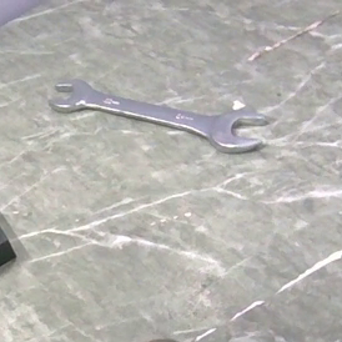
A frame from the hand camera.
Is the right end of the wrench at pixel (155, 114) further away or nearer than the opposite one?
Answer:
Nearer.
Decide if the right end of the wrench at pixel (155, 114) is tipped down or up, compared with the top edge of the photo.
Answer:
Down.
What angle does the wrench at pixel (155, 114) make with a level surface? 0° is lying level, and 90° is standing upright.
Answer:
1°.
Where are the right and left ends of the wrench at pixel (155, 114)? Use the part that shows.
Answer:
(263, 140) and (51, 90)
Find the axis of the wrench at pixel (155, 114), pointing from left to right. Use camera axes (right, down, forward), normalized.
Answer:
x=0.88, y=0.28, z=-0.38
